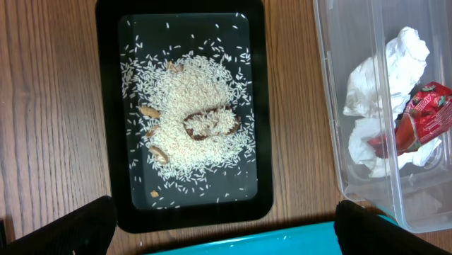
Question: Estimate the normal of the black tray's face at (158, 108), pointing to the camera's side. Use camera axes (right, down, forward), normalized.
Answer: (0.12, 0.04, -0.99)

